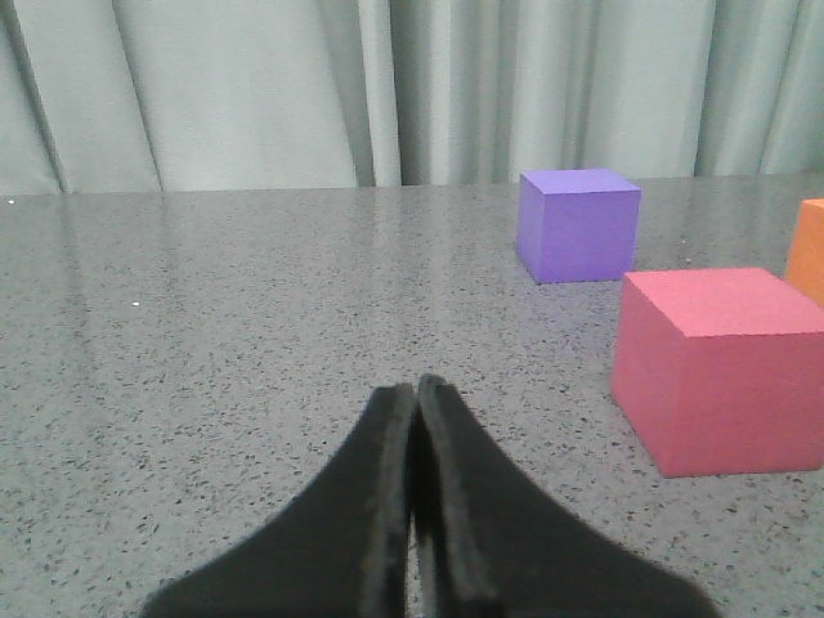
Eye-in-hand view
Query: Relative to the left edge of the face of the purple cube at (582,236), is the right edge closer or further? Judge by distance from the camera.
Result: Further.
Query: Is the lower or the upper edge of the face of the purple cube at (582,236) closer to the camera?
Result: Upper.
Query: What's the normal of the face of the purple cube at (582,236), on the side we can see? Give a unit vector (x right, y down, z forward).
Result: [0.08, 0.43, -0.90]
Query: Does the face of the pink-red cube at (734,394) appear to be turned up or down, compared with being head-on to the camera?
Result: Down.
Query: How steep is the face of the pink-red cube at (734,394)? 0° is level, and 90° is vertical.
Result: 90 degrees.
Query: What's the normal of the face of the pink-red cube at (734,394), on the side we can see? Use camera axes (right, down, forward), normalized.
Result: [0.04, 0.42, -0.91]
